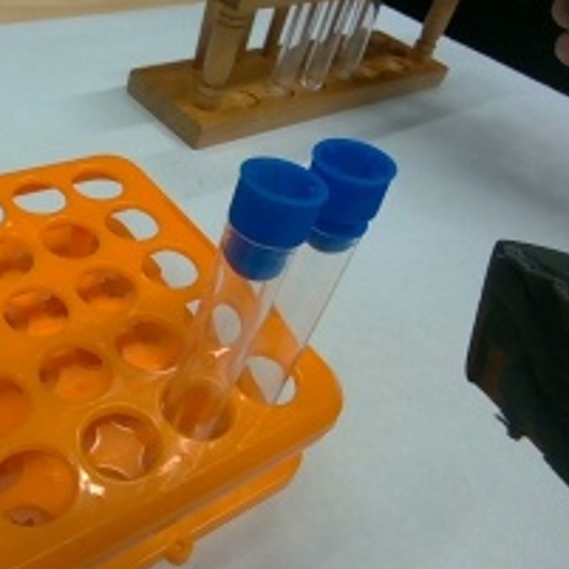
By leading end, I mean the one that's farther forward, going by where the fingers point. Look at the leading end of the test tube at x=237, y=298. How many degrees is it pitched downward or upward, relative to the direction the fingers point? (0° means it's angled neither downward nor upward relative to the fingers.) downward by 67 degrees
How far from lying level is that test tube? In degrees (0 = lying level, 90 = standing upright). 89 degrees
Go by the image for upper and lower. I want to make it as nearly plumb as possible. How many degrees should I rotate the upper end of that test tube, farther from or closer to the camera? turn it closer to the camera by 1 degree
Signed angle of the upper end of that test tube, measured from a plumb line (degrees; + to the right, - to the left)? -1
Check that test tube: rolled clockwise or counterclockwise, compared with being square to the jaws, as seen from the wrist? clockwise
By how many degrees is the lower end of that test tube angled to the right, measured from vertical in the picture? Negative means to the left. -21
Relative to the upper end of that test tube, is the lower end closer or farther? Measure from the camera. farther
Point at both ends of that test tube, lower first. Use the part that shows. x=184, y=435 and x=289, y=161
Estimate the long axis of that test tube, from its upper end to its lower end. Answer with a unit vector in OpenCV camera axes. x=-0.31, y=0.71, z=0.63
